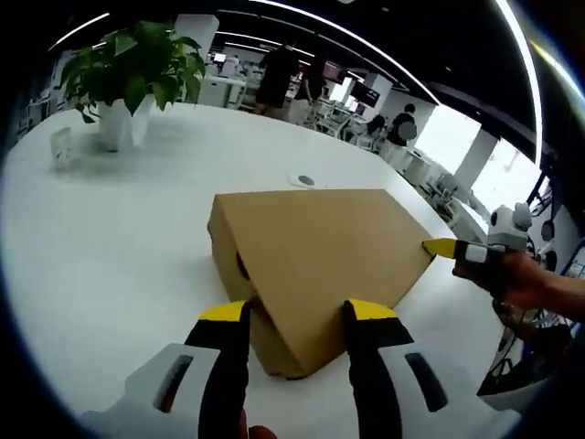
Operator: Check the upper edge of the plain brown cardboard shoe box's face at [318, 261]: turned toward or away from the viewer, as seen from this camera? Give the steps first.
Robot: Normal (right, down, forward): x=0.32, y=-0.69, z=-0.65
Result: Away
